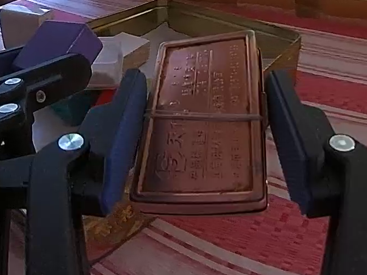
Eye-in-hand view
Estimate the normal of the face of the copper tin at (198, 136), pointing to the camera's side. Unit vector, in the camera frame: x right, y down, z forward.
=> (-0.21, -0.51, -0.83)
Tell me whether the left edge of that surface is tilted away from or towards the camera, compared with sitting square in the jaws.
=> away
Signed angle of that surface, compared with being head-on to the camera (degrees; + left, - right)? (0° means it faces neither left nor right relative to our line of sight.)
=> 12
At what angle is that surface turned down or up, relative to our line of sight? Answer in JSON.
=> {"direction": "up", "degrees": 31}
